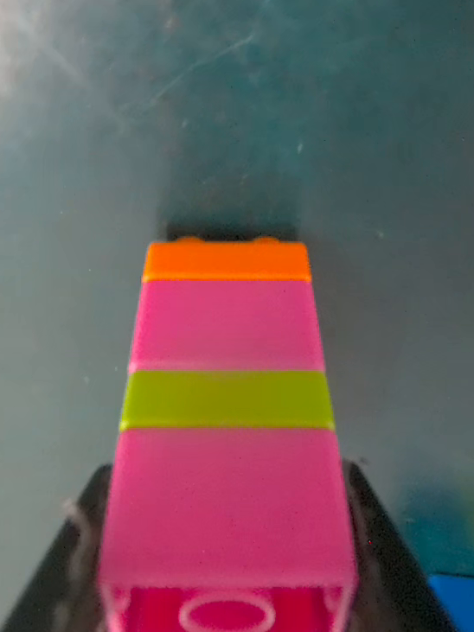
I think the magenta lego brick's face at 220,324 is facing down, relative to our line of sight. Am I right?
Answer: no
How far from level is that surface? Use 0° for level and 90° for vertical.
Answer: 88 degrees
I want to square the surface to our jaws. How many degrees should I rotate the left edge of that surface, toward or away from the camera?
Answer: turn it away from the camera by 1 degree
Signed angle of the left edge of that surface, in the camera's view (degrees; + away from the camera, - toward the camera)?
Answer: -2
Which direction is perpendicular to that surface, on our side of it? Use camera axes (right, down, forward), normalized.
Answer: x=0.04, y=-0.70, z=-0.71
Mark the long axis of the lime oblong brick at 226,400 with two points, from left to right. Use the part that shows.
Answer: 121,400 and 332,400
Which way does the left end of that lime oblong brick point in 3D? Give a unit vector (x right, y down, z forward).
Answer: x=-1.00, y=0.00, z=-0.05
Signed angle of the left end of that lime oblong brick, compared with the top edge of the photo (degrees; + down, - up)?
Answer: 0
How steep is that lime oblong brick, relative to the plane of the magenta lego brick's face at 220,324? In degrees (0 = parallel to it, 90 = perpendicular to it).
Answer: 1 degree
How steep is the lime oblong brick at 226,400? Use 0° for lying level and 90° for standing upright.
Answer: 1 degree
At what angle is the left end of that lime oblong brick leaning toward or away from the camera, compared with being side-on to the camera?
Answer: toward by 2 degrees
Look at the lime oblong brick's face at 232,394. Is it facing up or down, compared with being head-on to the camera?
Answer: up
